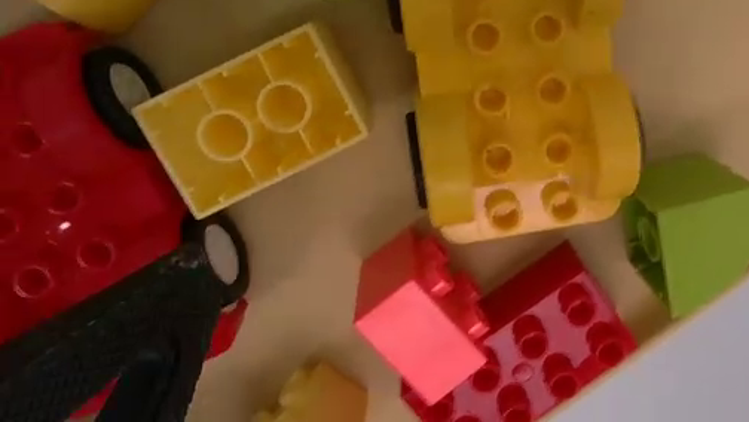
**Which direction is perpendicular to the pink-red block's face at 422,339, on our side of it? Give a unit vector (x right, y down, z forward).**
x=-0.02, y=0.35, z=-0.94

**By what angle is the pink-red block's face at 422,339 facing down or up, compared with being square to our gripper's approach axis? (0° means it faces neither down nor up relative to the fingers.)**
up by 19°

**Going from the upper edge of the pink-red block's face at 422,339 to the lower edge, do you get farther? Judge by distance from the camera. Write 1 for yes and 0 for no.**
1

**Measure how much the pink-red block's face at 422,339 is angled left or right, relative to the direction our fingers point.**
right by 10°

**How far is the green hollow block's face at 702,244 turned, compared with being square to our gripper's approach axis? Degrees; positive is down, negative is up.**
-21

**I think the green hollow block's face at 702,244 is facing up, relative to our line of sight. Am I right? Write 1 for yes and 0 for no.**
0

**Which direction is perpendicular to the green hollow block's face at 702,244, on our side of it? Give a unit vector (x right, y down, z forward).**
x=-0.05, y=0.32, z=-0.94

